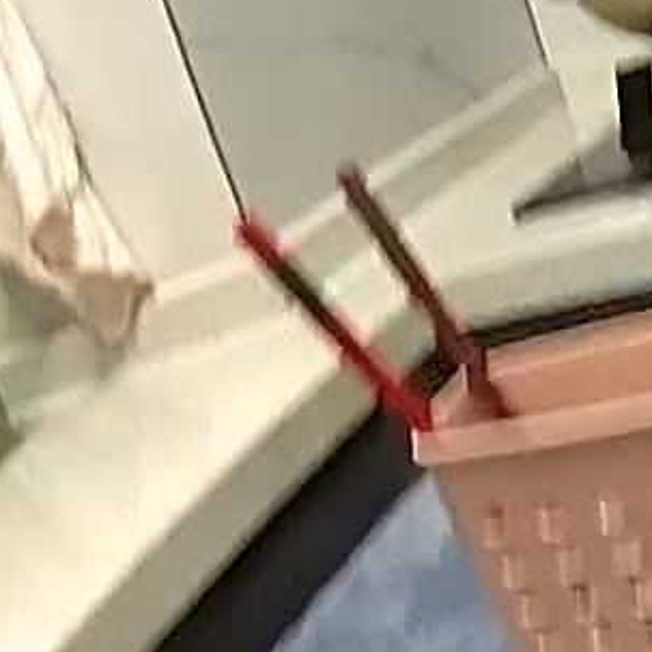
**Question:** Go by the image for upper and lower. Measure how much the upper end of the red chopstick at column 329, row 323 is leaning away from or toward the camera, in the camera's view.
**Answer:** 1 degree toward

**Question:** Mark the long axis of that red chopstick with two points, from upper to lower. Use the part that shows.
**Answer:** column 235, row 216 and column 426, row 430

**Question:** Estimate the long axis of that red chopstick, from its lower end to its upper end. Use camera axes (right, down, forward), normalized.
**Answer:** x=-0.68, y=-0.74, z=-0.02

